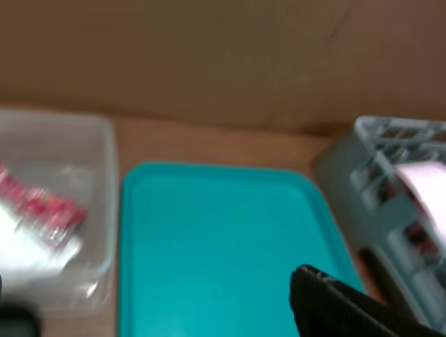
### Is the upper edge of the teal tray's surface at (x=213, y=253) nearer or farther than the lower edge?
Farther

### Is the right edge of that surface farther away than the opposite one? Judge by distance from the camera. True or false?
True

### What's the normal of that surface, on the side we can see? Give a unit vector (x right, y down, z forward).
(0.34, -0.60, -0.72)

